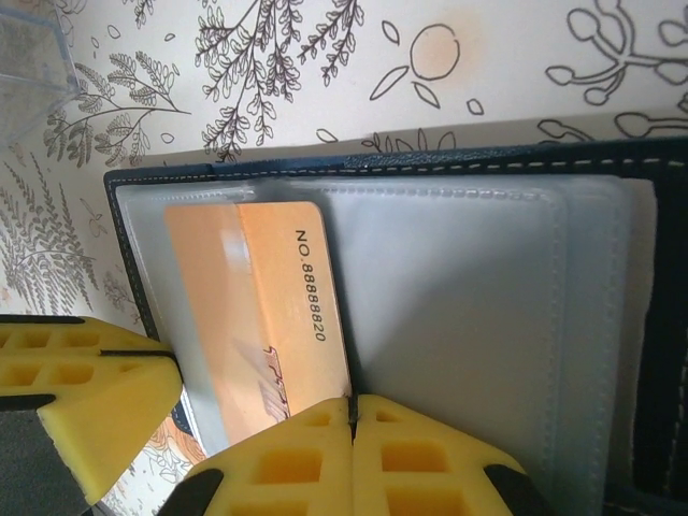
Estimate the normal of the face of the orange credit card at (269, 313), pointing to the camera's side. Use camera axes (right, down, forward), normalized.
(-0.58, 0.32, -0.75)
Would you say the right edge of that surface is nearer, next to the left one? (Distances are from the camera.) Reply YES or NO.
YES
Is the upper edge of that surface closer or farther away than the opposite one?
Closer.
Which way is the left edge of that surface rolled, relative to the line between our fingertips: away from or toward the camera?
Away.
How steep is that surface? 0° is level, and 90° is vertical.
2°.
